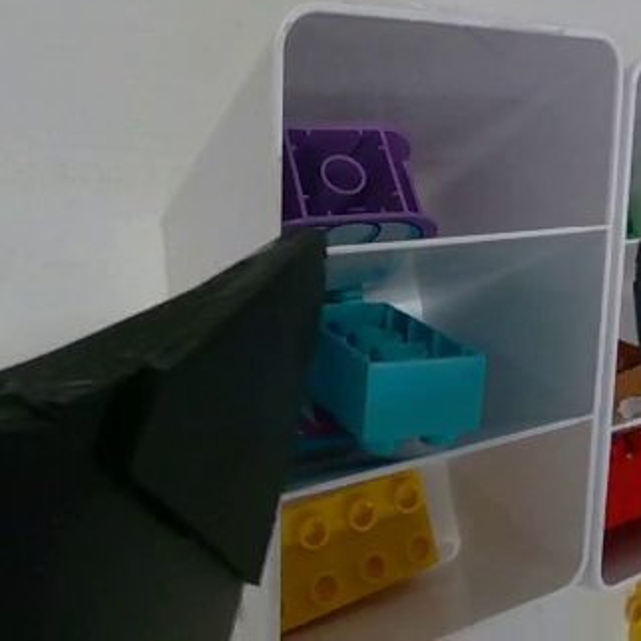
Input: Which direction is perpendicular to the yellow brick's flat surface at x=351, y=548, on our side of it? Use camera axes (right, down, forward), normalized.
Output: (0.33, -0.25, -0.91)
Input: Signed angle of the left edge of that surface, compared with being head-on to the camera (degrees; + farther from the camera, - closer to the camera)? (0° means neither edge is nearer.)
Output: -21
